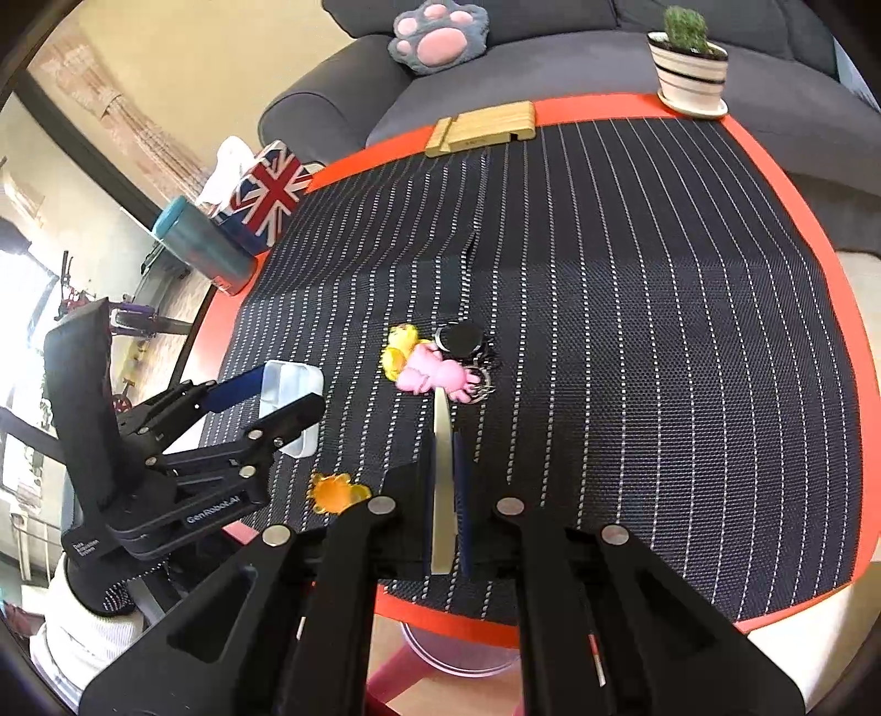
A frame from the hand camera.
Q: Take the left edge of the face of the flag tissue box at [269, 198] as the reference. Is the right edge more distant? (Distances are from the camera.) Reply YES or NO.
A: YES
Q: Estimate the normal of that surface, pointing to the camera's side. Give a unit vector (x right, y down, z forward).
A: [0.90, -0.01, -0.43]
